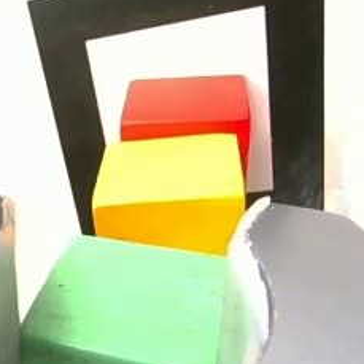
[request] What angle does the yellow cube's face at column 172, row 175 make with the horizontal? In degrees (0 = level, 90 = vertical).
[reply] 88 degrees
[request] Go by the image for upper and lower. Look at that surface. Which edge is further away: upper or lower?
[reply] the upper edge
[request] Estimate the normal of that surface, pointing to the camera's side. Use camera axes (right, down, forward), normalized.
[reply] x=-0.06, y=-0.87, z=-0.49
